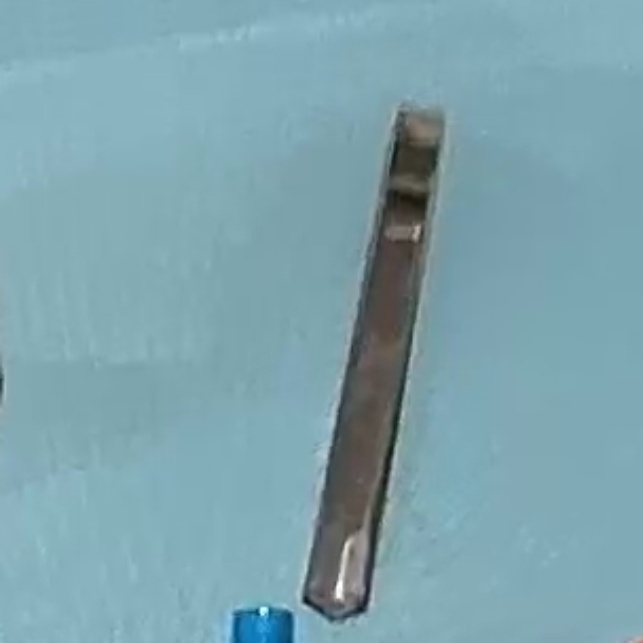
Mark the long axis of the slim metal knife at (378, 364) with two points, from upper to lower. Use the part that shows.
(423, 107) and (331, 621)
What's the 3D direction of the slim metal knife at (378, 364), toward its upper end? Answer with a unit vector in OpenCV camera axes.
[0.16, -0.69, 0.71]
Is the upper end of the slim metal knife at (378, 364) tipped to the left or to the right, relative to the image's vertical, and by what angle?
Right by 10 degrees.
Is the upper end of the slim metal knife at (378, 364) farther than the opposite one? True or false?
True.
